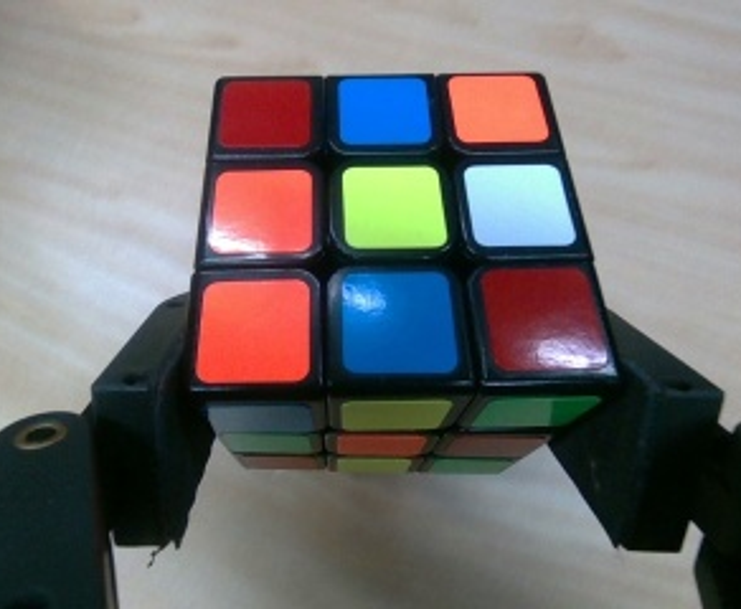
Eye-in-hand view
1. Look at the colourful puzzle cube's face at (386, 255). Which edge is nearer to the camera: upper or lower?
Lower.
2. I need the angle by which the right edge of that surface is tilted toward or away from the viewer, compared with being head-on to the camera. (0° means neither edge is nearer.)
6 deg away.
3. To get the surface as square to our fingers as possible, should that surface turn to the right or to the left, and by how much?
Turn it 1 deg right.
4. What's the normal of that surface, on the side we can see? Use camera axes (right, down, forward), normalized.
[0.07, -0.40, -0.91]
